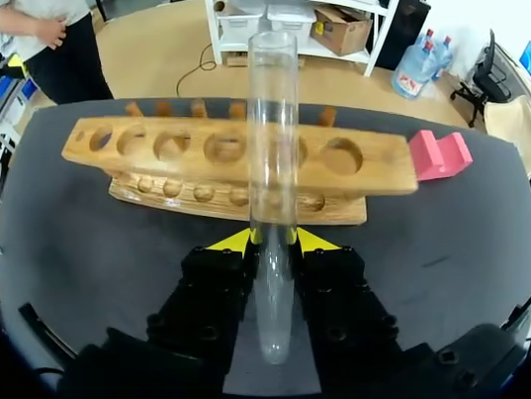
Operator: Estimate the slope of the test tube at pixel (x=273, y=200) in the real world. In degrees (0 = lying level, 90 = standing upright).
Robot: 27°.
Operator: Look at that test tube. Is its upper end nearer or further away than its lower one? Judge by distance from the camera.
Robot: Nearer.
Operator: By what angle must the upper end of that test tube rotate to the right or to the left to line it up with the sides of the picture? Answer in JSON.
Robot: {"turn": "none", "degrees": 0}
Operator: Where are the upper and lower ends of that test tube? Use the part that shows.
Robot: (x=275, y=32) and (x=274, y=363)
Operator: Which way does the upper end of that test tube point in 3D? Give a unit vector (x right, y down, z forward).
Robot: [0.00, -0.99, -0.17]
